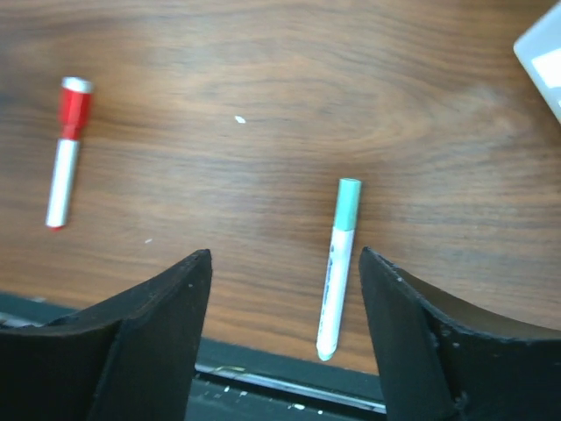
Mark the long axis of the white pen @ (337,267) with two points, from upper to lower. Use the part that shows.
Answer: (350,178) and (324,361)
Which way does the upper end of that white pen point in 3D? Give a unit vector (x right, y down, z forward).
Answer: [0.09, -0.97, -0.24]
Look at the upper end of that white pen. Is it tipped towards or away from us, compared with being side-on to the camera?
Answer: Towards
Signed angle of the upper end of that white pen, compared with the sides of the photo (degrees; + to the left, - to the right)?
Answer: -8
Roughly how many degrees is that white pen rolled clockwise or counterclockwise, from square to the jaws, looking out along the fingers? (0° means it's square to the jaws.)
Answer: CW by 7°
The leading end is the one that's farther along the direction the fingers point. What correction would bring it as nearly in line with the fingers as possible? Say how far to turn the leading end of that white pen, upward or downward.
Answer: Turn it down by 54°
